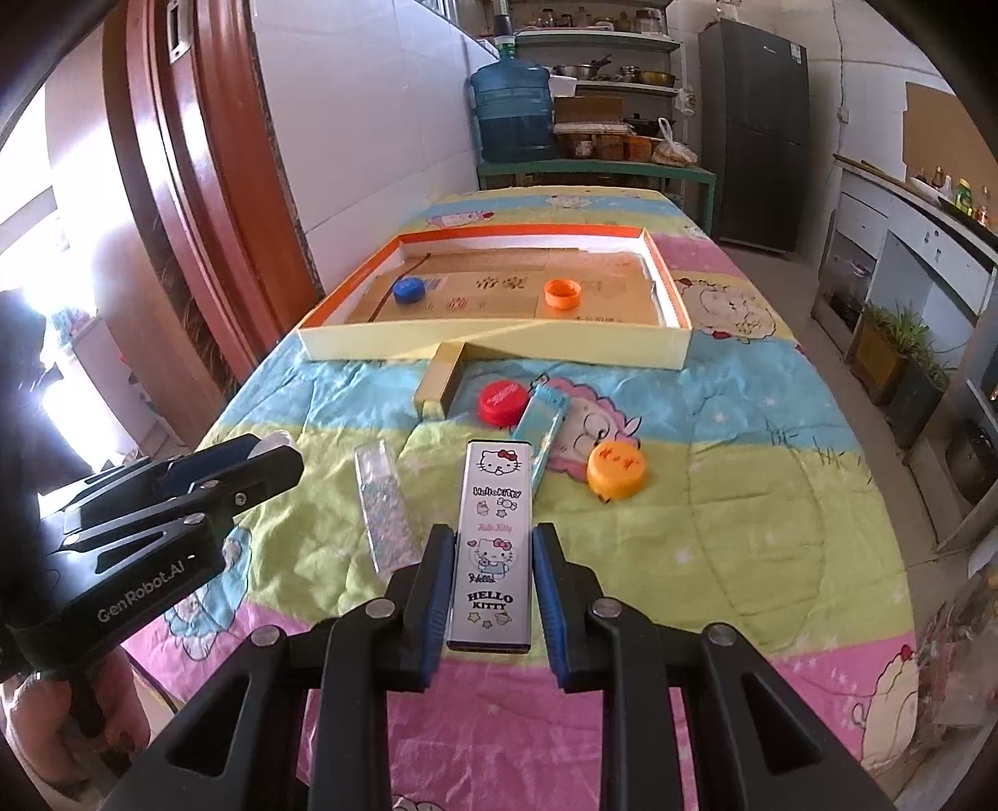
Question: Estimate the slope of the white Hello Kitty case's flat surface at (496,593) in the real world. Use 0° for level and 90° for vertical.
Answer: 11°

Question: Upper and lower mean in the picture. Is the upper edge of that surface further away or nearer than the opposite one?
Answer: further away

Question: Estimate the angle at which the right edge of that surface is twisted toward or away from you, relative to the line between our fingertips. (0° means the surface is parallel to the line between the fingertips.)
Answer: 0°

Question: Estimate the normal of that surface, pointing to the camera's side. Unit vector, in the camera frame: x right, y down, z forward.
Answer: (0.01, -0.63, -0.78)

